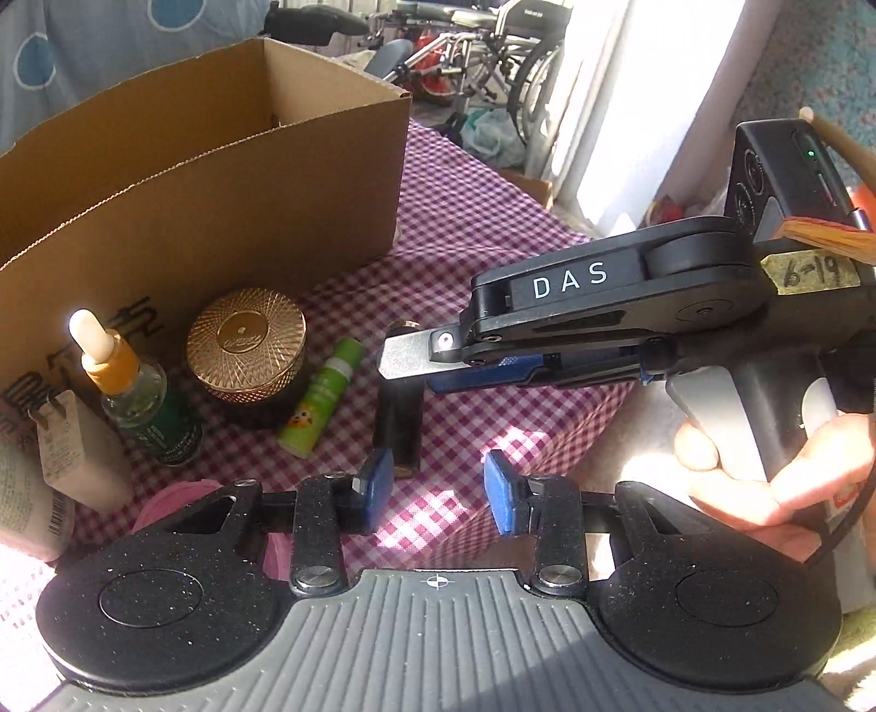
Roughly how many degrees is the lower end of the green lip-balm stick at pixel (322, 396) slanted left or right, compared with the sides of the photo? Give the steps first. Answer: Ends: lower (291, 453); upper (355, 339)
Result: Left by 29 degrees
